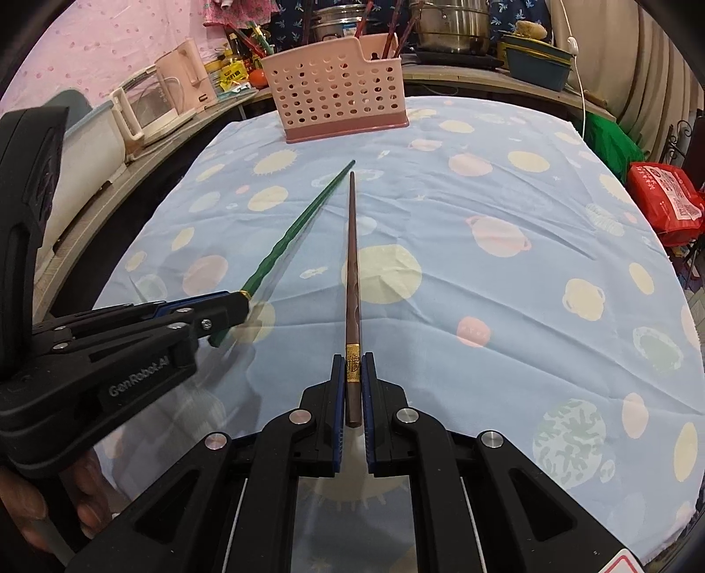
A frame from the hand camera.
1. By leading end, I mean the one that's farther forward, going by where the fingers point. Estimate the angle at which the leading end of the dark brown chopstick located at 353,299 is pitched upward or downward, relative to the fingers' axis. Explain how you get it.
Ends: upper 352,172; lower 354,427
Axis, lower to upper (right, down, forward): x=0.00, y=-0.70, z=0.72
Fingers: x=0.00, y=-0.22, z=0.98
Result: 31° up
